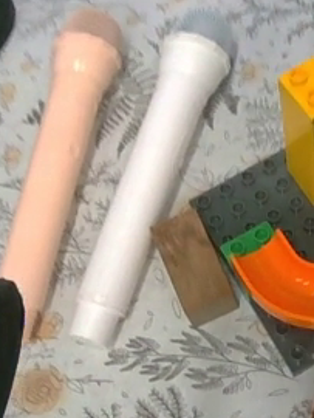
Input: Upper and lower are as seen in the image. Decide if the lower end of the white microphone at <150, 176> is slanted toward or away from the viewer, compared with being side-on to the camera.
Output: Toward.
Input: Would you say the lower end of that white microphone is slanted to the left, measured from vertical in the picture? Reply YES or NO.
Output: YES
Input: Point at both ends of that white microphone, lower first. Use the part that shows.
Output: <88, 341> and <212, 11>
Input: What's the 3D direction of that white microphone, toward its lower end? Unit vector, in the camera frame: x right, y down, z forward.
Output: x=-0.33, y=0.90, z=-0.30
